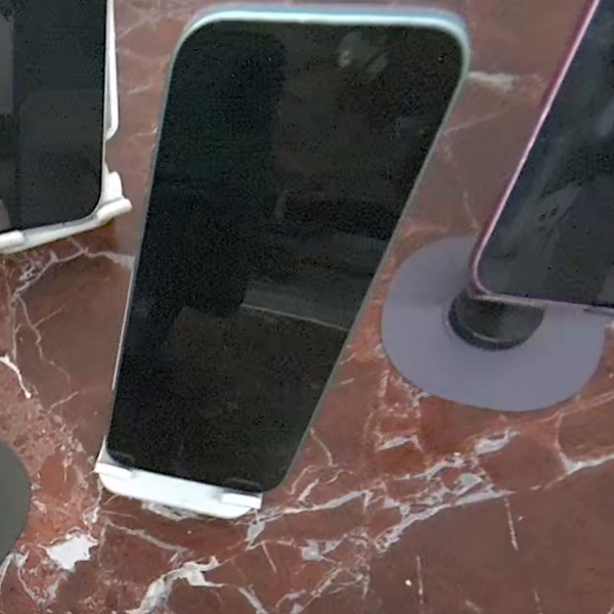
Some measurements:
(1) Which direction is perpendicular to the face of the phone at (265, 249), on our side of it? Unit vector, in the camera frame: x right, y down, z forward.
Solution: x=0.00, y=0.50, z=-0.86
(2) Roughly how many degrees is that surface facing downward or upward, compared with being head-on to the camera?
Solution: downward by 27°
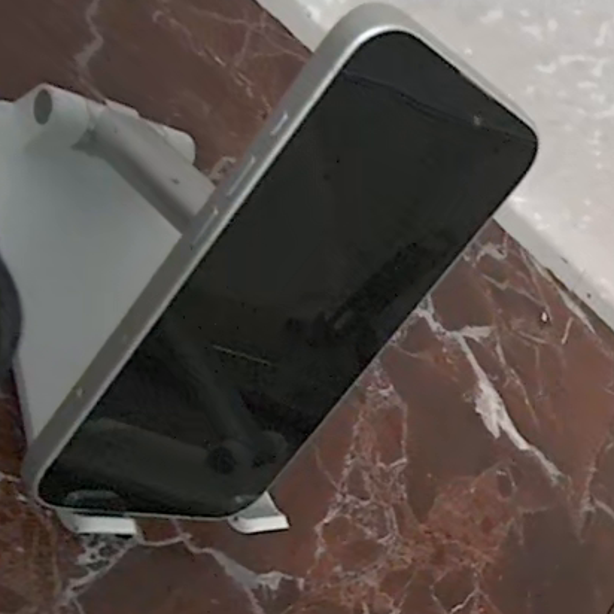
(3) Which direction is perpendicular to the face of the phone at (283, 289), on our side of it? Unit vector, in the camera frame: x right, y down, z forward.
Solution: x=0.43, y=0.66, z=-0.61
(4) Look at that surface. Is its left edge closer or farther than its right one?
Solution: closer
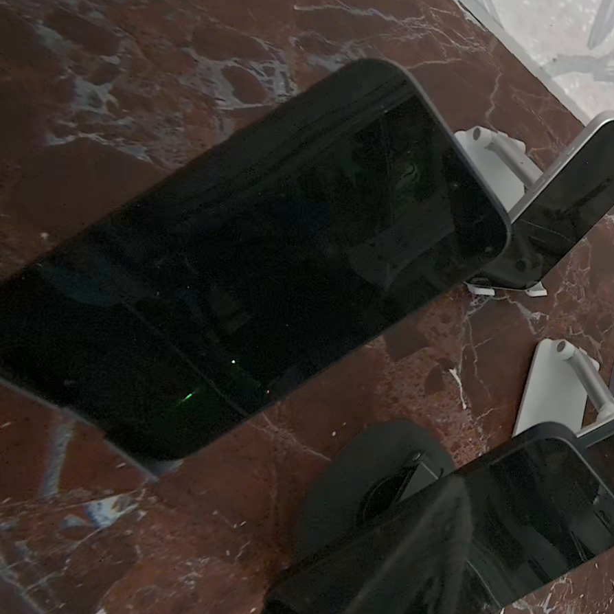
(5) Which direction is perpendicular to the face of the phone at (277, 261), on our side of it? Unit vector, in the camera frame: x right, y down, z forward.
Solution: x=-0.33, y=0.46, z=-0.82
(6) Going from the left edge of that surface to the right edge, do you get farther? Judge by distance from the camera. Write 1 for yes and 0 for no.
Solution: 0
